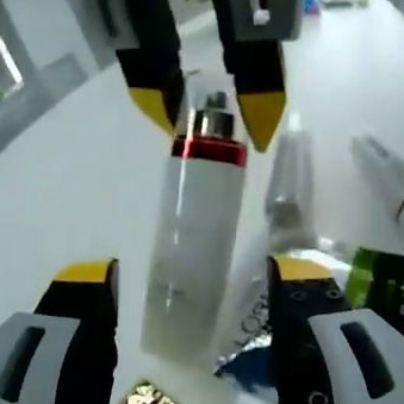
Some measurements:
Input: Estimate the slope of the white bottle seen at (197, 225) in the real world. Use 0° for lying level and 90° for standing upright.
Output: 37 deg
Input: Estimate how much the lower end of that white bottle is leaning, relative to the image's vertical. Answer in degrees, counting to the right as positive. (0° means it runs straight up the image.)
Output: -8
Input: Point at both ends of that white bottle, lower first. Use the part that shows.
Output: (174, 363) and (215, 84)
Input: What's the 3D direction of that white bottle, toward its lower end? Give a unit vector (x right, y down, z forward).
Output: x=-0.13, y=0.99, z=0.02
